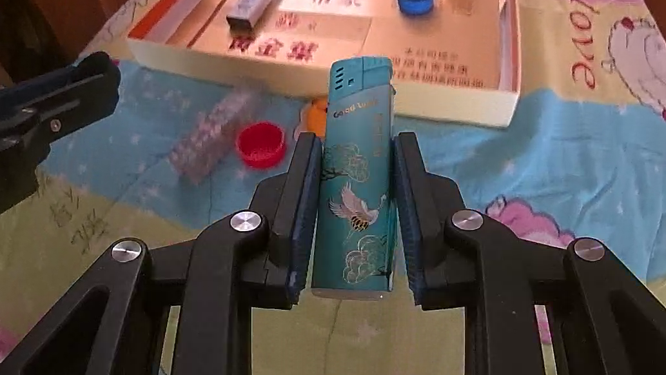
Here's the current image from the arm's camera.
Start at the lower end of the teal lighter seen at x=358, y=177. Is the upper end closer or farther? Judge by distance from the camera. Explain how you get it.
Ends: upper x=364, y=55; lower x=352, y=298
Axis, lower to upper (right, down, forward): [0.08, -0.92, 0.39]
Result: farther

